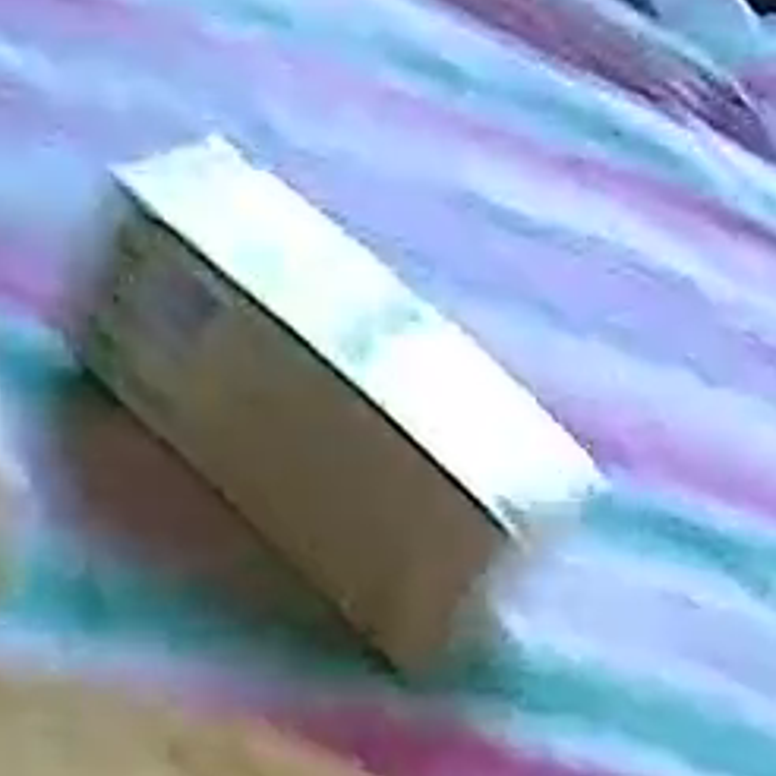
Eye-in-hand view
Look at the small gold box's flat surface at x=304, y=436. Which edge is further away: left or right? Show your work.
Normal (right, down, forward): (-0.45, 0.23, -0.86)
Result: the left edge
